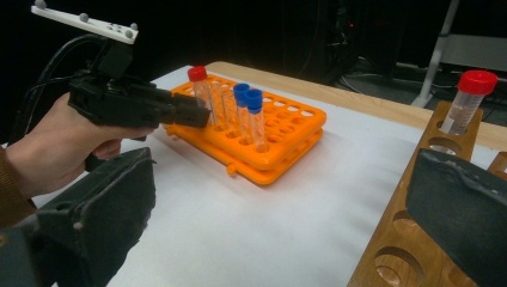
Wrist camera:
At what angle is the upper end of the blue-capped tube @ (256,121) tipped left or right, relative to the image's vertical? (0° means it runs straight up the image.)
8 degrees left
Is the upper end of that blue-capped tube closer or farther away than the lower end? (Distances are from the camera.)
closer
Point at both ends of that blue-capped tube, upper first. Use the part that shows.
(252,89) and (261,152)
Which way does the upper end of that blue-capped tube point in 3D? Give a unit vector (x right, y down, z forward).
[-0.12, -0.71, -0.69]
